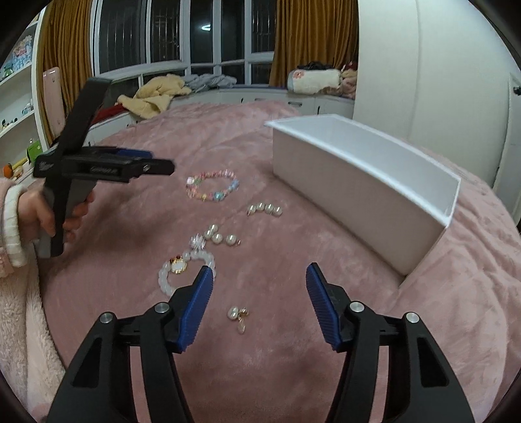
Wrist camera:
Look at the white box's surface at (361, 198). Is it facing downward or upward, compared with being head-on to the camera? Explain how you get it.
Normal (right, down, forward): x=-0.83, y=0.45, z=-0.33
Result: Downward
